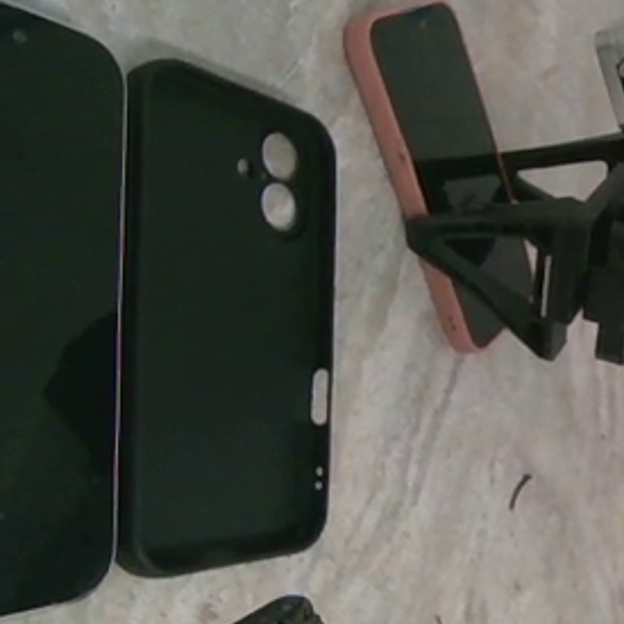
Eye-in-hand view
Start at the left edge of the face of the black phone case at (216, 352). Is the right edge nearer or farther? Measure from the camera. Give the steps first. Normal (right, down, forward): (0.77, -0.08, -0.64)
Result: farther
